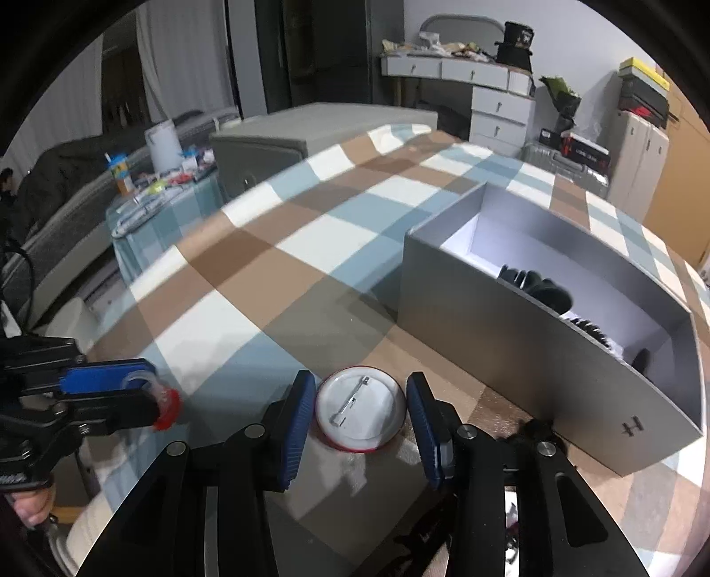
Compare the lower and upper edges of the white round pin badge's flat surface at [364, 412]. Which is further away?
upper
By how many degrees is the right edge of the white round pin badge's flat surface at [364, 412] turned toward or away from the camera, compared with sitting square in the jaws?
away by 3°
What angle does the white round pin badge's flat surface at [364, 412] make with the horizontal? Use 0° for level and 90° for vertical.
9°
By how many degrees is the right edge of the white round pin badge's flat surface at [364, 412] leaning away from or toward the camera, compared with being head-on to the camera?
away by 4°
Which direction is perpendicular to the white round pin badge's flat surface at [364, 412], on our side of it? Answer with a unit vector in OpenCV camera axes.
(0.04, -0.62, -0.79)
